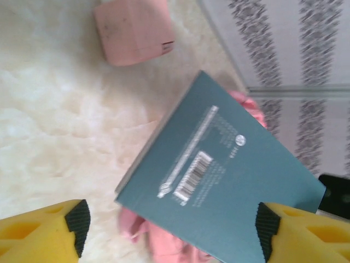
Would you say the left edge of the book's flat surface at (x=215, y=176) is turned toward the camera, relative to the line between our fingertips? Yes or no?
Yes
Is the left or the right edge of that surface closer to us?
Left
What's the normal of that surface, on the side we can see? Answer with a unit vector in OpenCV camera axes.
[0.38, 0.01, -0.92]
